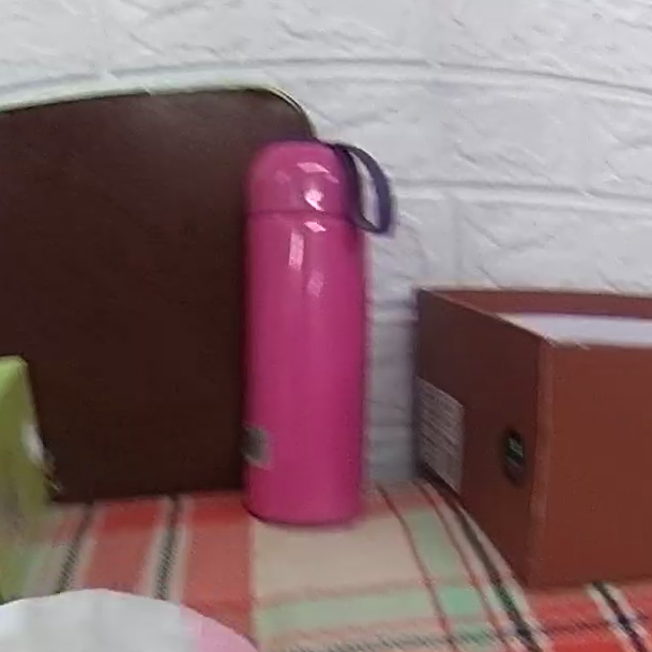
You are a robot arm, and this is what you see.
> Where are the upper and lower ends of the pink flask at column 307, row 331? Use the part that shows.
column 309, row 140 and column 294, row 524
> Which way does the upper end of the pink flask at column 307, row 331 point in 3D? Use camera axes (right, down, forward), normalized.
x=0.06, y=-1.00, z=0.02
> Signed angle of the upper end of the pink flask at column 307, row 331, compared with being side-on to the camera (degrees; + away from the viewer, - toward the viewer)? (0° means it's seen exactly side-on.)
1
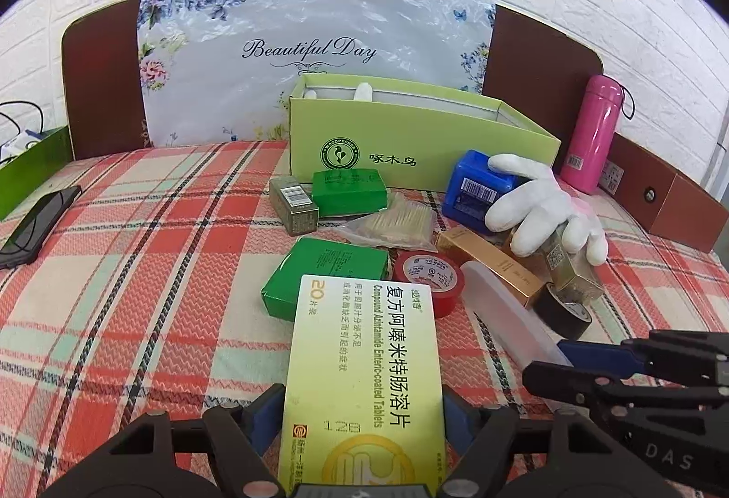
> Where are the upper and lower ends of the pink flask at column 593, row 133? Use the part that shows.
column 607, row 76 and column 576, row 189
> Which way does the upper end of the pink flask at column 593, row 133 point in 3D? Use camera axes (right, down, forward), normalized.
x=0.19, y=-0.90, z=-0.40
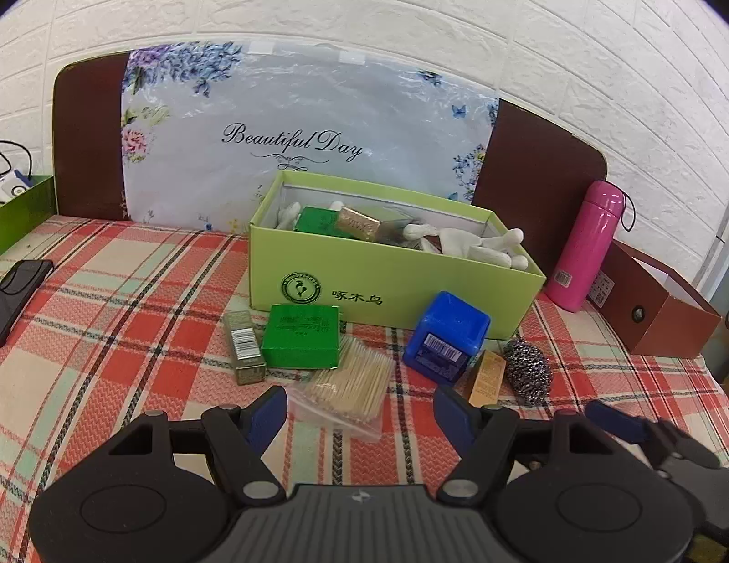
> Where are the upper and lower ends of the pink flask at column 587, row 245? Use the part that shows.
column 610, row 183 and column 559, row 306
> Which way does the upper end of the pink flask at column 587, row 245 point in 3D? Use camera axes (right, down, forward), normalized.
x=0.29, y=-0.89, z=-0.35
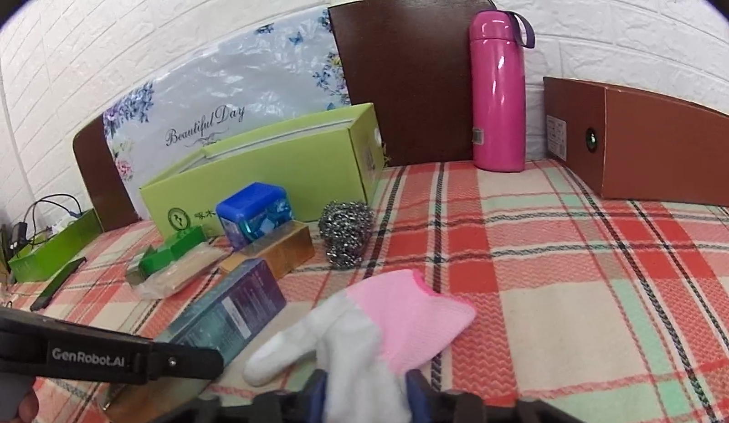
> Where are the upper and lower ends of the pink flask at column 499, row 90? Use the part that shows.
column 497, row 10 and column 496, row 171
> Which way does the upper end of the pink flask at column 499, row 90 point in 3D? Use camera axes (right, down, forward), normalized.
x=-0.02, y=-0.96, z=-0.27
